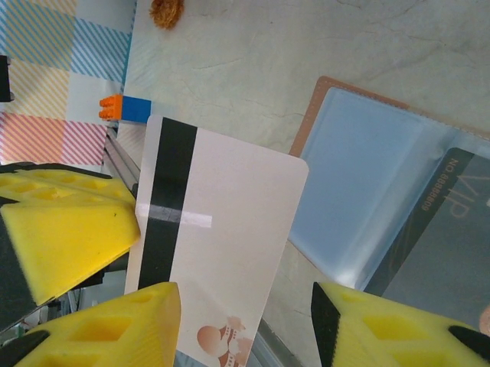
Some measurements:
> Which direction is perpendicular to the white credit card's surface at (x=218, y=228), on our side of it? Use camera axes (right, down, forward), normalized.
(-0.32, 0.20, -0.93)
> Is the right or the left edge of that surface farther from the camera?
The left edge.
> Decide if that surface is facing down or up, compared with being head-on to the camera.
Down.
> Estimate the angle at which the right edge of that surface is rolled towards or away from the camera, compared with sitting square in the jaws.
Towards the camera by 19 deg.
